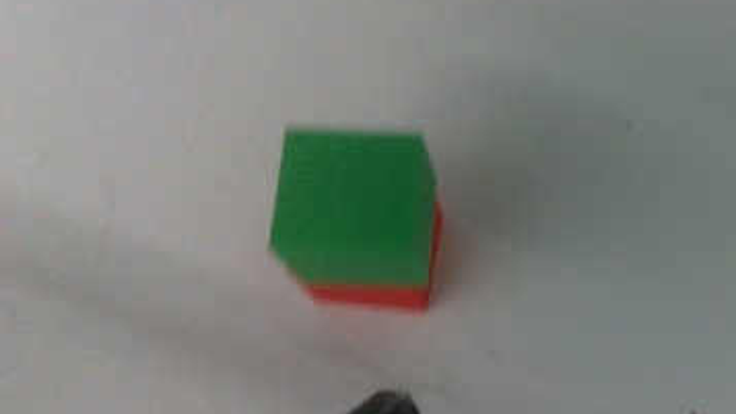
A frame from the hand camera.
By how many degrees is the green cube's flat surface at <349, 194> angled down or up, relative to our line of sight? 20 degrees up
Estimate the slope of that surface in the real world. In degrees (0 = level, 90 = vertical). 4 degrees
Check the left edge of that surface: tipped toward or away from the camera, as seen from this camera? Away
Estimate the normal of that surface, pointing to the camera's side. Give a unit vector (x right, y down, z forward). (-0.12, -0.33, -0.94)
